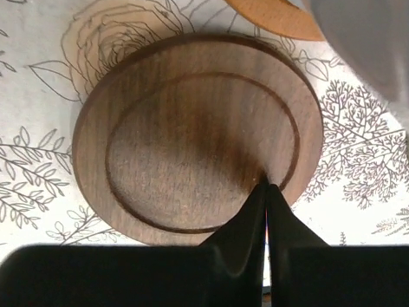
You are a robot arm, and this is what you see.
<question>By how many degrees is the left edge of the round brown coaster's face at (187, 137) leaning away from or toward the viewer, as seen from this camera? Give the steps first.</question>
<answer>Normal (right, down, forward): x=0.10, y=0.52, z=-0.85
Result: Toward by 4 deg</answer>
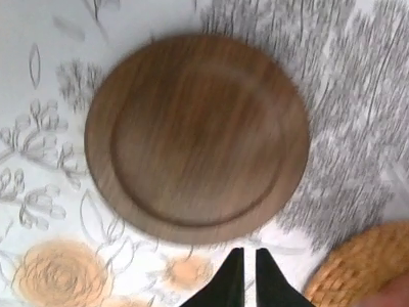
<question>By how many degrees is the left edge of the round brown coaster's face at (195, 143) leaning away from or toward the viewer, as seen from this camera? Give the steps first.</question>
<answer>Normal (right, down, forward): x=0.05, y=0.32, z=-0.95
Result: Toward by 2 deg</answer>
